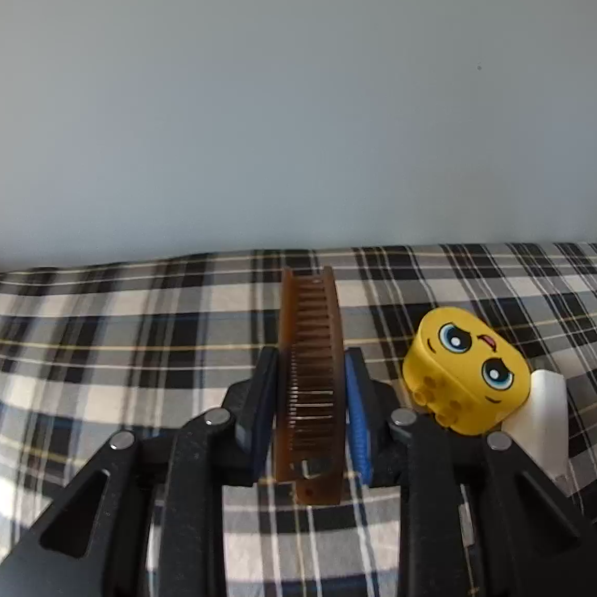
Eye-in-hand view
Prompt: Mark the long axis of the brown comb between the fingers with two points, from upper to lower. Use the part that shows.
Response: [312, 267] and [306, 504]

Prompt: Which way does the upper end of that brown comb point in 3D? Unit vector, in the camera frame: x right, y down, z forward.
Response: (0.05, -0.83, 0.56)

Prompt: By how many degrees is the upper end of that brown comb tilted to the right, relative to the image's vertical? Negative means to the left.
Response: 2

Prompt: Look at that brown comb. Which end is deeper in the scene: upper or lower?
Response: The upper end

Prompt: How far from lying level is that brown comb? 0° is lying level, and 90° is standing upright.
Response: 8 deg

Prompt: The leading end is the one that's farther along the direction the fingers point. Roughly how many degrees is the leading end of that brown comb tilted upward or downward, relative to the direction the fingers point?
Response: 37 deg upward

